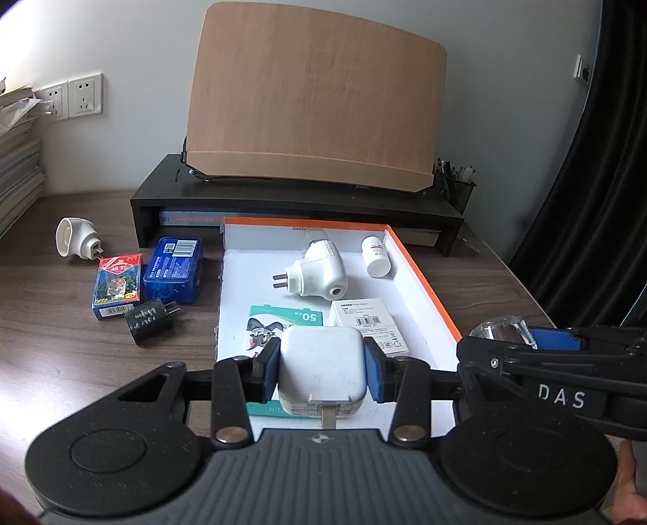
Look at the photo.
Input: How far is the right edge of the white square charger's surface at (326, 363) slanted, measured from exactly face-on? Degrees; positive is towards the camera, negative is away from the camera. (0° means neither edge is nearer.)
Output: 1
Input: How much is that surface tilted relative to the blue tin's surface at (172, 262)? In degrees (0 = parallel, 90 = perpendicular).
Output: 14°
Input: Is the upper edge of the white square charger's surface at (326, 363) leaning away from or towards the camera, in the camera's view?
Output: away
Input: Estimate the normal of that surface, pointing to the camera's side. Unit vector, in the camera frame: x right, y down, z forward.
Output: (-0.02, -0.70, -0.71)
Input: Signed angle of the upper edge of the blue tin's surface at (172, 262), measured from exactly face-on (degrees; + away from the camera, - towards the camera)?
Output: 54
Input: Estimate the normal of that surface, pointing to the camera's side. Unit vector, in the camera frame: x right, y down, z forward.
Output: (0.17, -0.80, -0.58)
